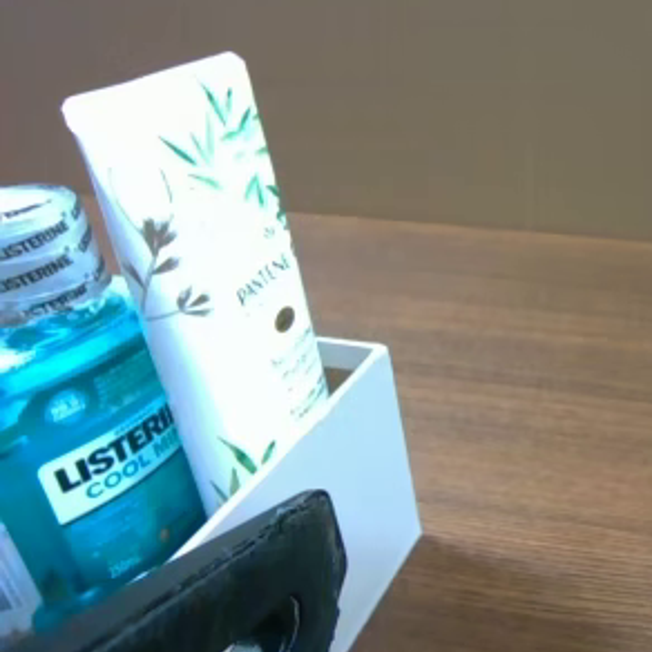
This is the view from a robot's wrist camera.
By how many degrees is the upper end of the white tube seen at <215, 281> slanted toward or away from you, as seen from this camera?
17° toward me
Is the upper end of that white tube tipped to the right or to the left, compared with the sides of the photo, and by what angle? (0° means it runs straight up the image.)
15° to the left
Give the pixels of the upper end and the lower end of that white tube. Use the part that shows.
<154, 58> and <273, 491>
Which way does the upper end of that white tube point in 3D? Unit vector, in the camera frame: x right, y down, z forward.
[-0.20, -0.92, -0.35]
